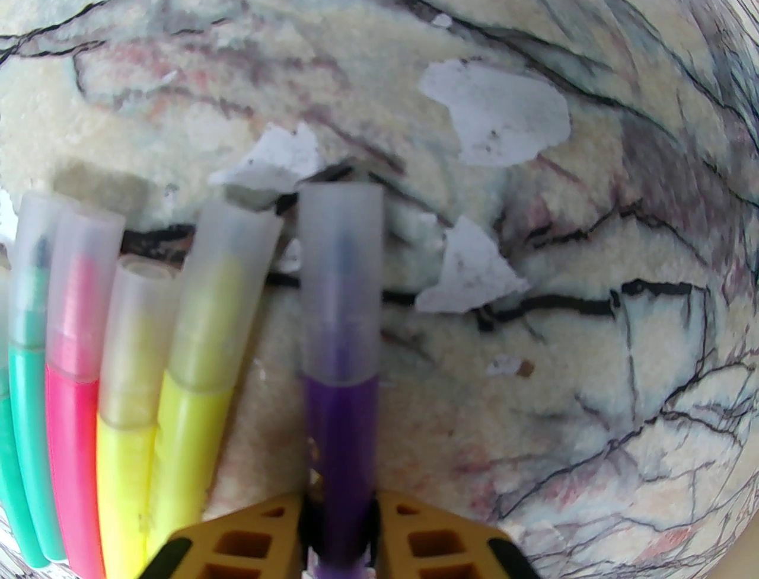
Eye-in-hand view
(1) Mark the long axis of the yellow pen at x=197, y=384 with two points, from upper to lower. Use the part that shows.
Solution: x=245, y=203 and x=170, y=561
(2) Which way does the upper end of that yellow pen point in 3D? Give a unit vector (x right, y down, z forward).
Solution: [0.31, -0.95, -0.08]
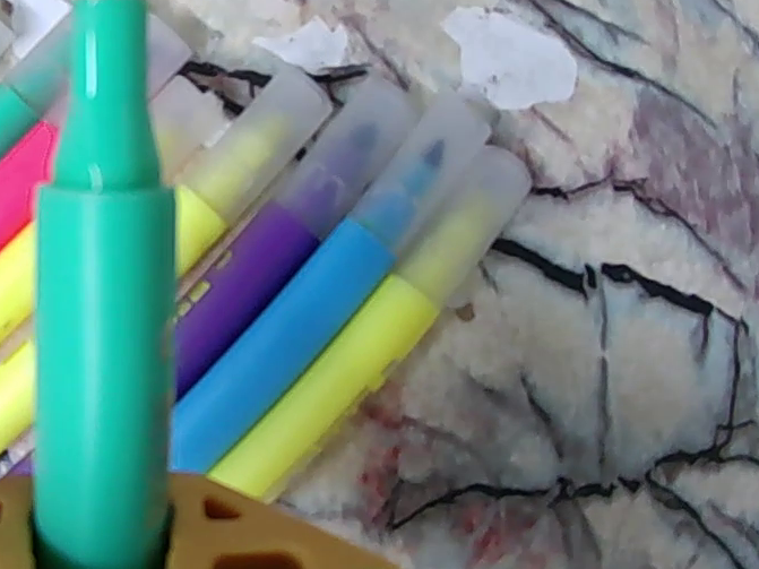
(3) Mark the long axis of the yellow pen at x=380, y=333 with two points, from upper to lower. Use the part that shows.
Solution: x=515, y=157 and x=227, y=493
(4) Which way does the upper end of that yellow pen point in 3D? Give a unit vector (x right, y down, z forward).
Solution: [0.64, -0.76, 0.14]
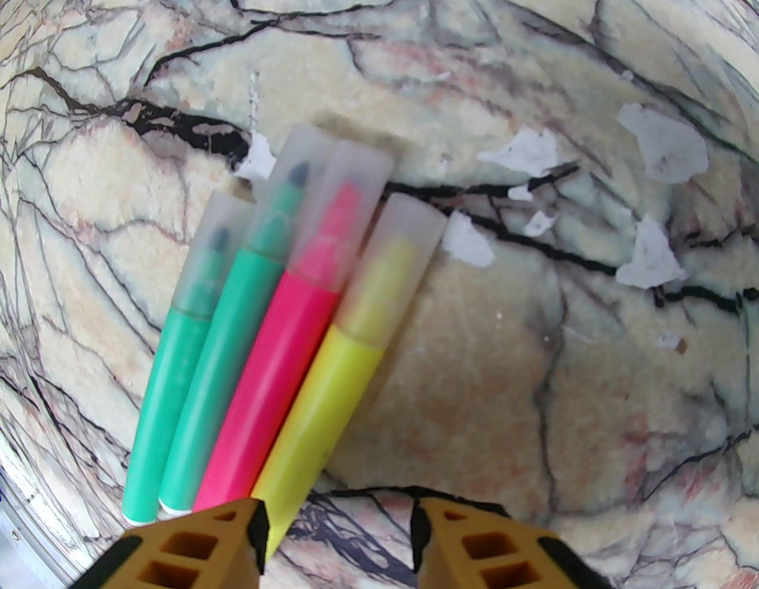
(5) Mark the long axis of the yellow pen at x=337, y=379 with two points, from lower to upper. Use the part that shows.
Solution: x=251, y=550 and x=420, y=201
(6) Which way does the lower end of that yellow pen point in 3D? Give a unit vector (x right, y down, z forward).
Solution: [-0.42, 0.90, 0.06]
